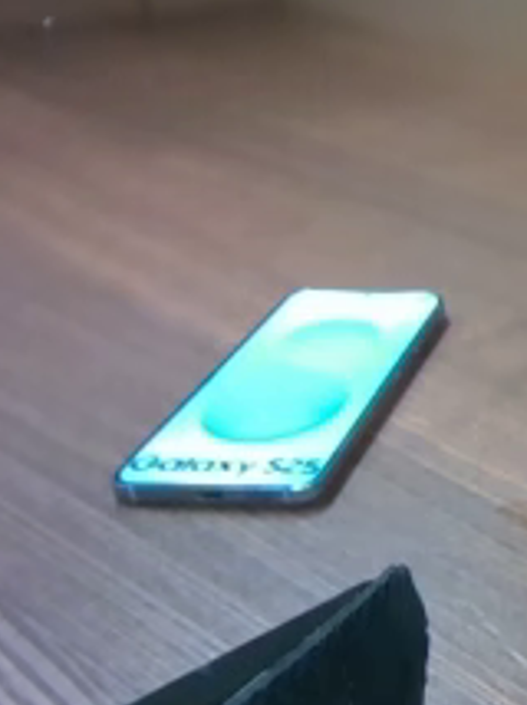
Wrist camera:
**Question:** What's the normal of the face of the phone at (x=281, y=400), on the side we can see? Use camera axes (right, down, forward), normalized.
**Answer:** x=-0.17, y=-0.86, z=-0.47

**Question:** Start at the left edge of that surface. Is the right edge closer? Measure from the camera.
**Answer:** Yep.

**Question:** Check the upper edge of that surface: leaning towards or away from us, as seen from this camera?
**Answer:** Away from us.

